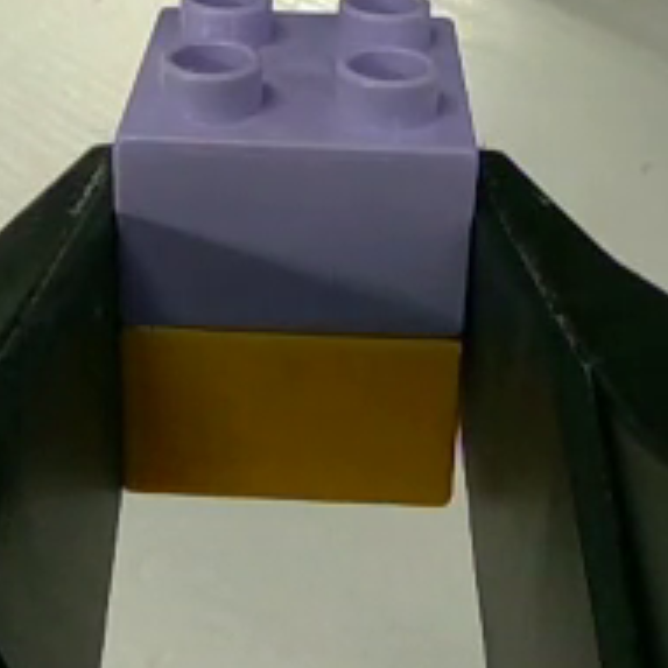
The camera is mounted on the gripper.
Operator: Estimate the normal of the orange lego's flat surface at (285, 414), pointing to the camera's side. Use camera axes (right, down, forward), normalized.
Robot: [0.06, 0.57, -0.82]
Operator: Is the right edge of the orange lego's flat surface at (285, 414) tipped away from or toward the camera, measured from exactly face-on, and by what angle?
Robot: 2° away from the camera
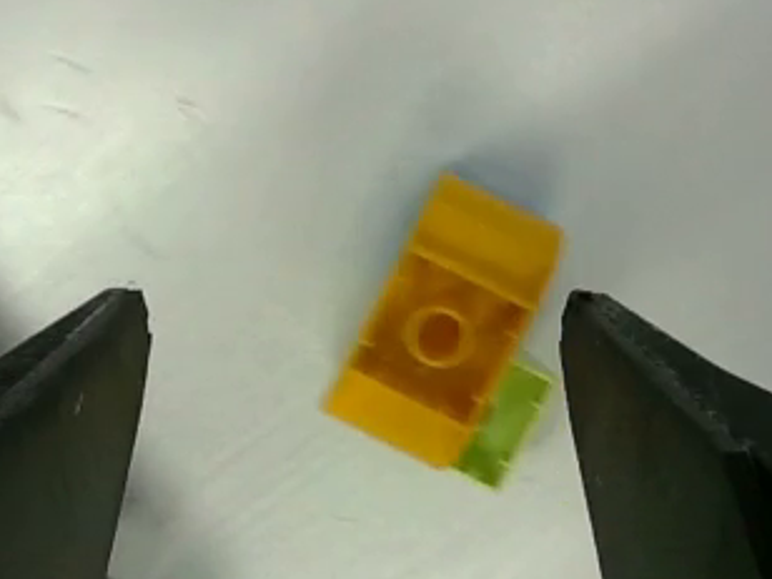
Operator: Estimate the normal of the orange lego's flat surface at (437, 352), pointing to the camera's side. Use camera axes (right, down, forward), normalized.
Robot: [-0.08, 0.18, -0.98]
